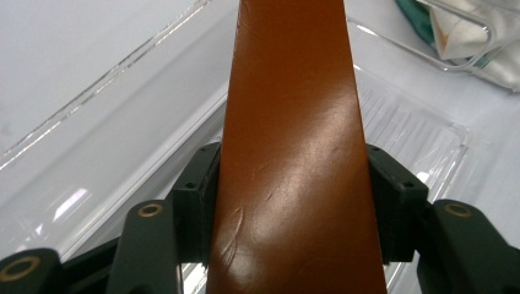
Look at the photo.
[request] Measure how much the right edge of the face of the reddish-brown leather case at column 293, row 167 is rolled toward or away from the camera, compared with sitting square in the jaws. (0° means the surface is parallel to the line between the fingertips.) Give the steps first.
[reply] Normal (right, down, forward): x=-0.03, y=-0.40, z=-0.92
Line between the fingertips: x=1.00, y=0.00, z=0.00
Result: 2° toward
